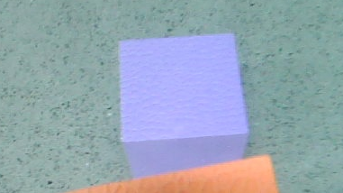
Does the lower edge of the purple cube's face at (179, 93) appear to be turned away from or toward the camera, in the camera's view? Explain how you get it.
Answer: Normal (right, down, forward): x=-0.02, y=-0.58, z=-0.81
Result: toward
